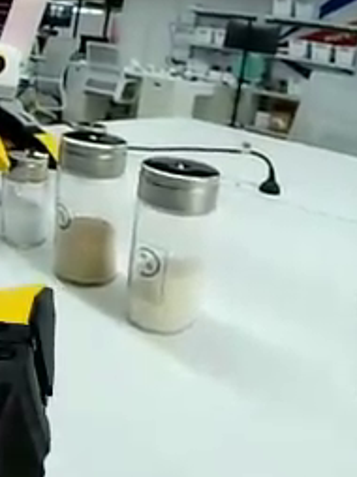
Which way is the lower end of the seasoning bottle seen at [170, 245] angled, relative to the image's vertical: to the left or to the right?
left
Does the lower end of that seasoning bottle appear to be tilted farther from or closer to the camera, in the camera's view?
farther
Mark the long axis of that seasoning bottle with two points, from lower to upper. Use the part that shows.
[157, 331] and [185, 159]
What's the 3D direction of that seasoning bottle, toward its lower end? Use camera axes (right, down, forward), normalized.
(-0.16, 0.90, 0.40)
